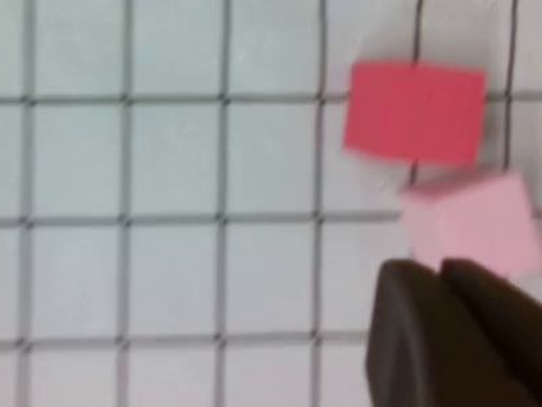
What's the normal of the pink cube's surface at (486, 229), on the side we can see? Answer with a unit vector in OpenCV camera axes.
x=0.30, y=0.12, z=-0.95
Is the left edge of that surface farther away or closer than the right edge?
closer
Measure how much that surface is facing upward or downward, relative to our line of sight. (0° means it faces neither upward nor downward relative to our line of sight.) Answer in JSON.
{"direction": "down", "degrees": 9}
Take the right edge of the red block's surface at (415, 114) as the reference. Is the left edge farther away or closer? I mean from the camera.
closer
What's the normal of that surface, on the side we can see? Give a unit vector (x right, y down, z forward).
x=0.30, y=0.16, z=-0.94
